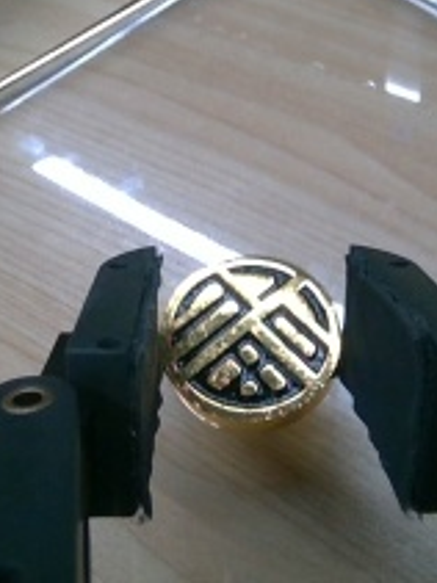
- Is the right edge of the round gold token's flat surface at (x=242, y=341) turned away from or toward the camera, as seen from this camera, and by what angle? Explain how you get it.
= Normal (right, down, forward): x=-0.14, y=-0.22, z=-0.97
Result: 6 degrees toward the camera
